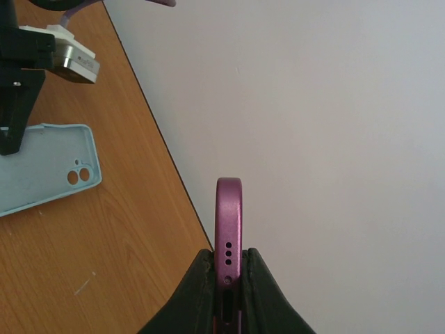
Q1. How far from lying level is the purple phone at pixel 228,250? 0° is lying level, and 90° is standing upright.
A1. 17 deg

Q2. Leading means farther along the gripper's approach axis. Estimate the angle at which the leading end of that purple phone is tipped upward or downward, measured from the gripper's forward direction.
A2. 50 deg upward

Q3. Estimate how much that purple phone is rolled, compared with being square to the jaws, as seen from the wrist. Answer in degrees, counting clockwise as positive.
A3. 1

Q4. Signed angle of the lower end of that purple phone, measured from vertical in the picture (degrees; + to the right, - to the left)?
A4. 0

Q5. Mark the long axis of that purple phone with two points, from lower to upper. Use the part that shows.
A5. 228,333 and 228,178

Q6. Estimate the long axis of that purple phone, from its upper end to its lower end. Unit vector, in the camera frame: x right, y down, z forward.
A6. (-0.01, 0.98, -0.21)

